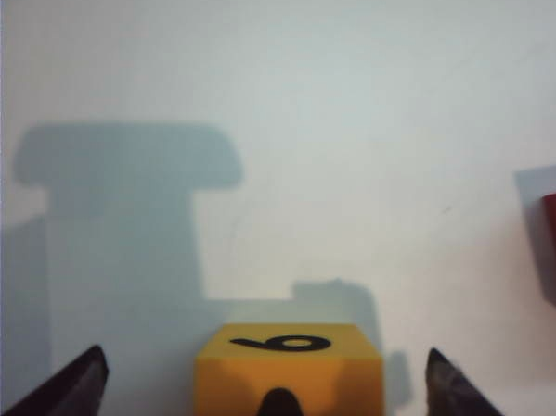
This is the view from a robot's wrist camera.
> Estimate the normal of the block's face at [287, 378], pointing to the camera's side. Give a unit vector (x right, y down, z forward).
(-0.04, -0.14, -0.99)
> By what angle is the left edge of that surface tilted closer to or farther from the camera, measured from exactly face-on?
1° farther.
